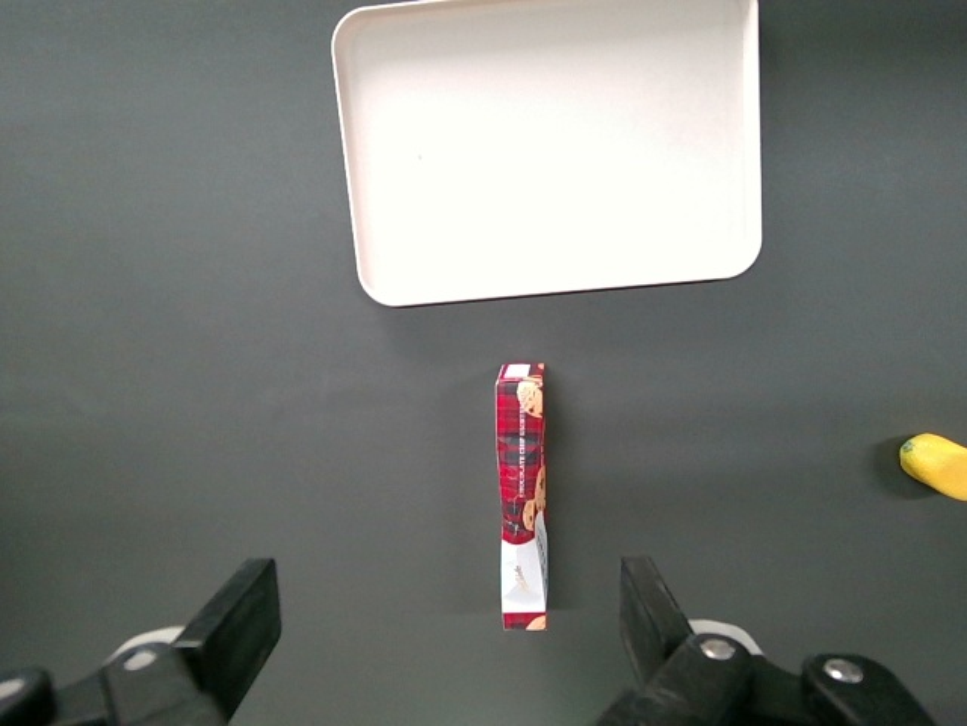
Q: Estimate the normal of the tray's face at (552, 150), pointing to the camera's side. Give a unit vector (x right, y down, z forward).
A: x=-0.04, y=0.16, z=-0.99
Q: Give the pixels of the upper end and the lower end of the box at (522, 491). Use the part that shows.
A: (516, 363) and (529, 630)
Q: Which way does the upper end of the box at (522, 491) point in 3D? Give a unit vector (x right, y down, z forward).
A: x=-0.06, y=-0.98, z=-0.21
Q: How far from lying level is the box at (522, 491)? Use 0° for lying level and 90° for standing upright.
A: 4 deg
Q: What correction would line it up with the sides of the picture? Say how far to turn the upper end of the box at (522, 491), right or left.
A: turn it right by 3 deg
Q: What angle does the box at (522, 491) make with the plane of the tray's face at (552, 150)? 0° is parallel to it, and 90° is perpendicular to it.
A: 3 deg
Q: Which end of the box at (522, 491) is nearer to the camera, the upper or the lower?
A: upper
